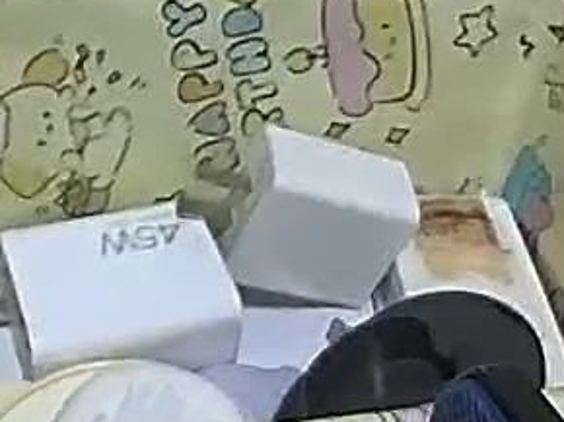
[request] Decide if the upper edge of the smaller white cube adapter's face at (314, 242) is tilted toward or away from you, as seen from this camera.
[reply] Toward.
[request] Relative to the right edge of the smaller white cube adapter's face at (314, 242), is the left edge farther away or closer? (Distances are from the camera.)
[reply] Closer.
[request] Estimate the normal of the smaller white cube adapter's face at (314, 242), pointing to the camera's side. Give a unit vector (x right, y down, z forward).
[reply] x=0.13, y=0.65, z=-0.75
